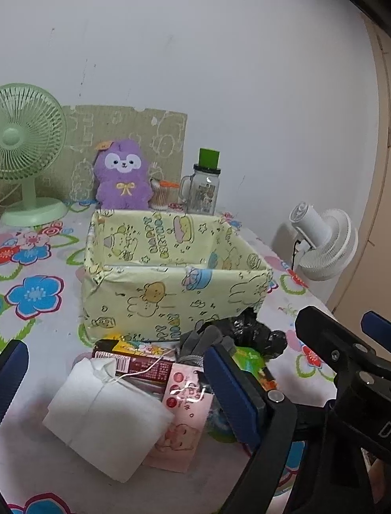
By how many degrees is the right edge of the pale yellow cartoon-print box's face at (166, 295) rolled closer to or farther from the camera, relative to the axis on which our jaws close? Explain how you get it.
Normal (right, down, forward): [0.32, 0.53, -0.79]
Line between the fingertips: [0.94, 0.02, 0.34]
Result: 3 deg farther from the camera
